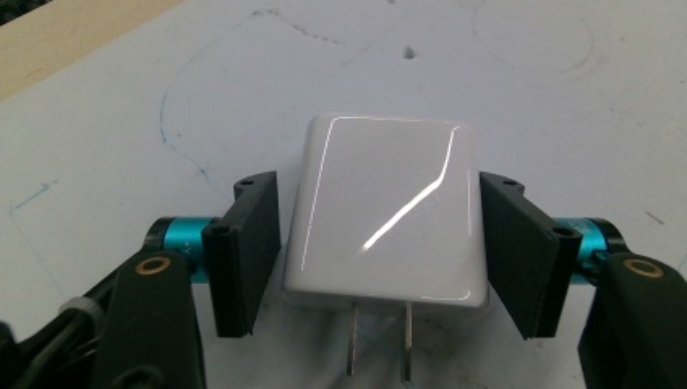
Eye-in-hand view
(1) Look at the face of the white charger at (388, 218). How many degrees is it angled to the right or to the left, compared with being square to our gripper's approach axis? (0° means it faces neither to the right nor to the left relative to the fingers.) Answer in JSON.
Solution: {"direction": "right", "degrees": 1}
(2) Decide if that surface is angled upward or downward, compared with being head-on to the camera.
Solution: up
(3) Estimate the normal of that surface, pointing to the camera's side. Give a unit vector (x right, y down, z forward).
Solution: (0.01, -0.40, -0.92)
